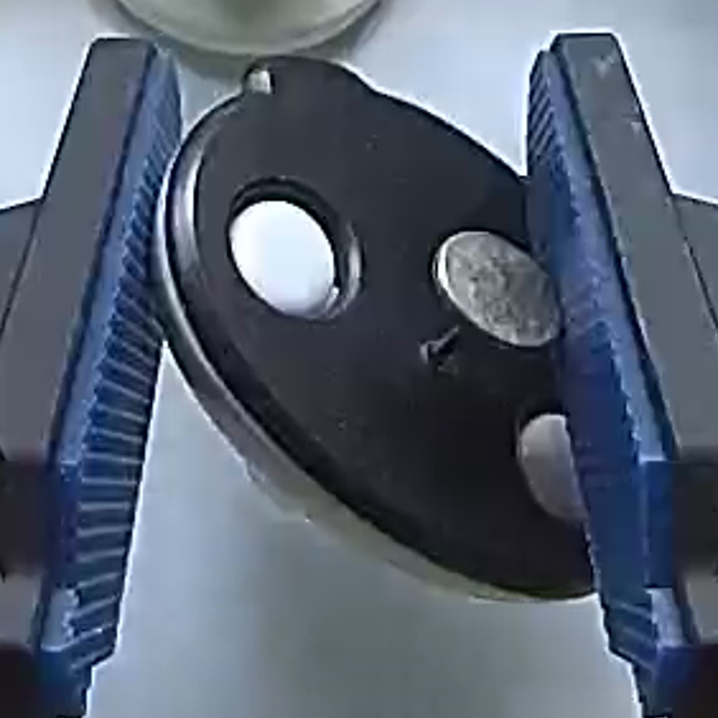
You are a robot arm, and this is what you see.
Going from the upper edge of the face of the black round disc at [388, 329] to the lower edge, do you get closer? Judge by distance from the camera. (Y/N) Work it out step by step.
Normal (right, down, forward): [0.47, -0.40, -0.79]
Result: Y
